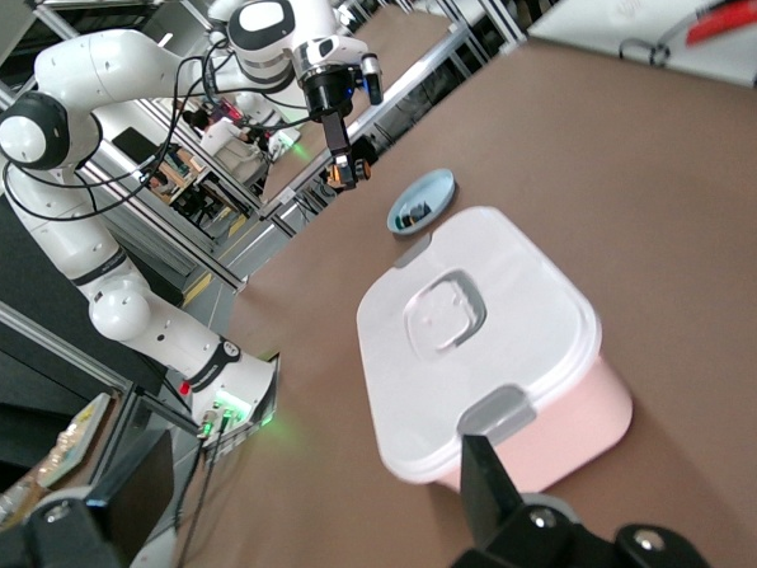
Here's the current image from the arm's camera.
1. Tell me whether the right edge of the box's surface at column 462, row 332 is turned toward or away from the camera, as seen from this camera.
Toward the camera
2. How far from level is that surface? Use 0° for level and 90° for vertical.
1°
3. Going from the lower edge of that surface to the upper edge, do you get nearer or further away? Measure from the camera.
Further away
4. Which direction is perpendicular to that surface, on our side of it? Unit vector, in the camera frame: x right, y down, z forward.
(-0.66, -0.59, -0.46)
